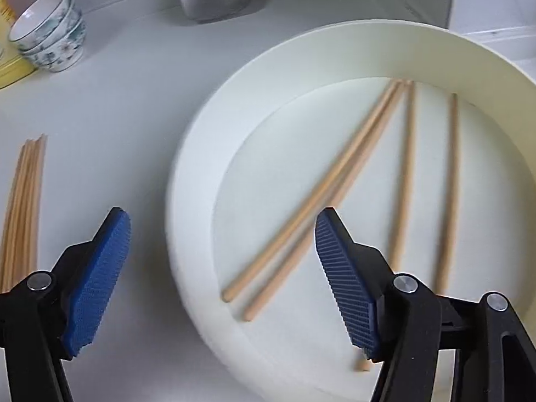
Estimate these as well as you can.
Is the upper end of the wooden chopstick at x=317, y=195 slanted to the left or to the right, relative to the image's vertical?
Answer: to the right
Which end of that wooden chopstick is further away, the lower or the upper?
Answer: the upper end
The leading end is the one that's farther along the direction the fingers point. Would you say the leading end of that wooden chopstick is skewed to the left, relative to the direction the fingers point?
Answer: no
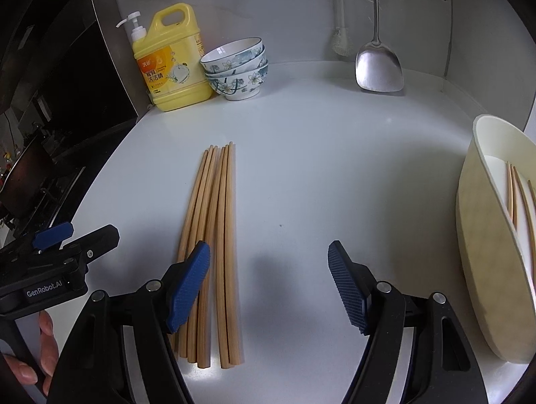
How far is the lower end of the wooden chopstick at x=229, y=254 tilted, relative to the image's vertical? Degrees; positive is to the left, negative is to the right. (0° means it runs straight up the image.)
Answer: -1
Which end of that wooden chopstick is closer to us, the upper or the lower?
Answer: the lower end
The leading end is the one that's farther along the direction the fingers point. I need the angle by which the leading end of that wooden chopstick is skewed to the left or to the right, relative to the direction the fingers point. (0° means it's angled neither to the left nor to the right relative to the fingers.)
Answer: 8° to the left
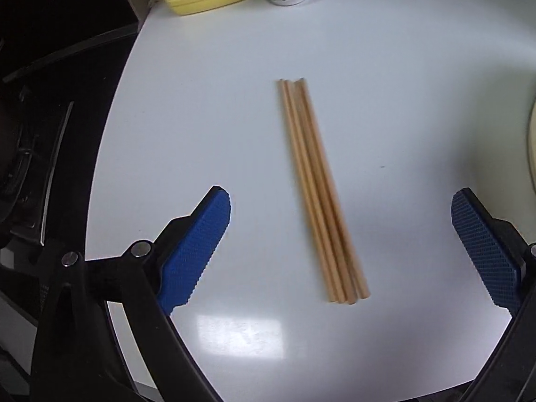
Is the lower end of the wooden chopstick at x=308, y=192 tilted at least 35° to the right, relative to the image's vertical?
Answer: no
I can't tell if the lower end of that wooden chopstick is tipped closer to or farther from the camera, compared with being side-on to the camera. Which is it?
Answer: closer to the camera
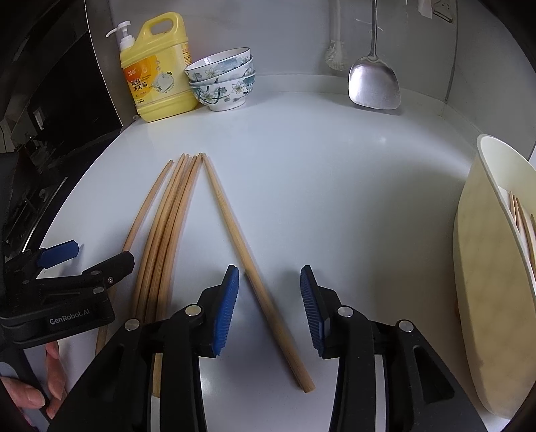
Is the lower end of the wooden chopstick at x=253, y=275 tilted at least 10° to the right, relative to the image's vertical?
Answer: yes
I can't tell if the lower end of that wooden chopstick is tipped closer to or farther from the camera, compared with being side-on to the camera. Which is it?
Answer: closer to the camera
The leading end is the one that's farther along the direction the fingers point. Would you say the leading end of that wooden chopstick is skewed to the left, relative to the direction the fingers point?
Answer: yes
